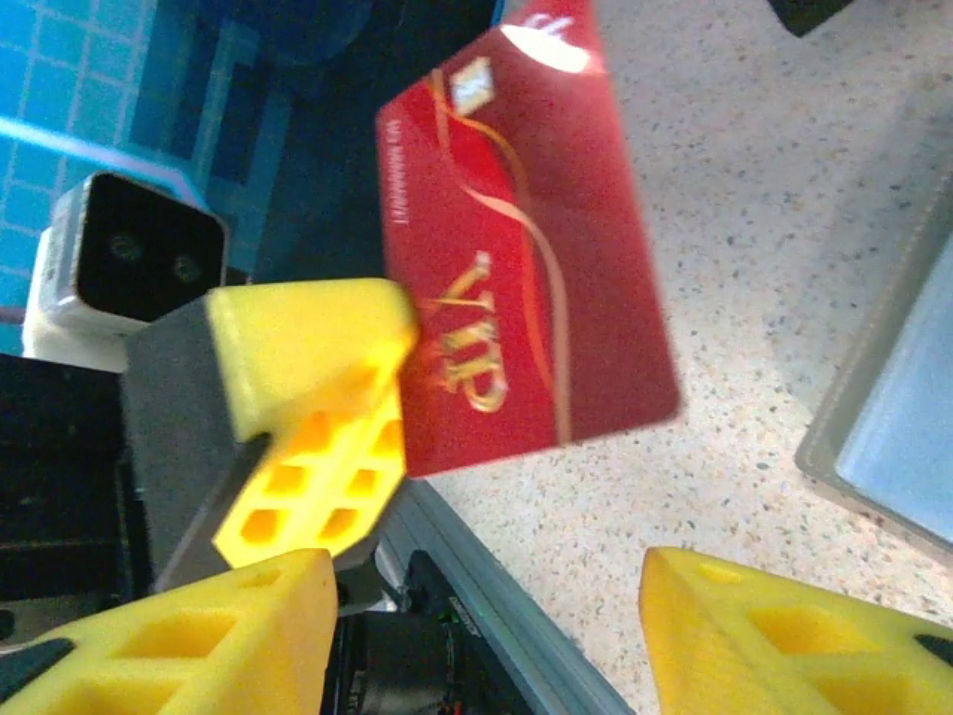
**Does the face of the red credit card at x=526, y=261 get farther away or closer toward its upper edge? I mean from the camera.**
Farther away

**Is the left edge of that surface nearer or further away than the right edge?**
Further away

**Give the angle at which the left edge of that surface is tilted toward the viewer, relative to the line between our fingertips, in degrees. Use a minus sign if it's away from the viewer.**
-41

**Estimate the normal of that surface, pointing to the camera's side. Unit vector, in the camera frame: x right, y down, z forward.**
(-0.67, -0.15, -0.73)

